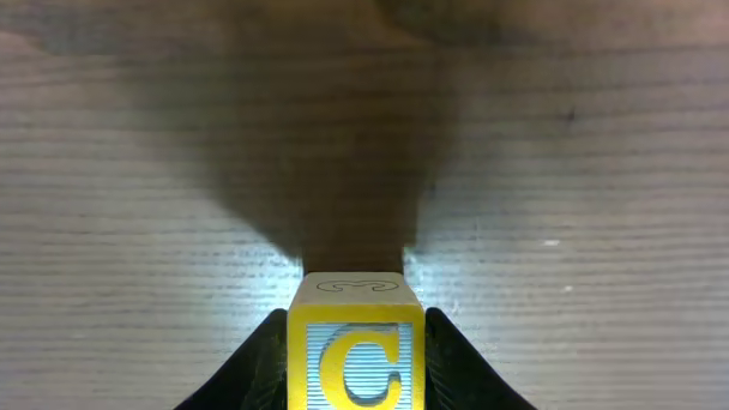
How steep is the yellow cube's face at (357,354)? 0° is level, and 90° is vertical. 20°.
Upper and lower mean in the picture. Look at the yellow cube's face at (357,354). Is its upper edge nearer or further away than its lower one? Nearer.
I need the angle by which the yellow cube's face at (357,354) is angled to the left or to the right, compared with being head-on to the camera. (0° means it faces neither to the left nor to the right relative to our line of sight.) To the right by 2°.
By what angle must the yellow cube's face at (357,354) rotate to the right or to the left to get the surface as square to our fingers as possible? Turn it to the left by 1°.
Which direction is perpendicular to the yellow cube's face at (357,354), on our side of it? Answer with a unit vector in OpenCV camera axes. [0.06, 0.07, -1.00]
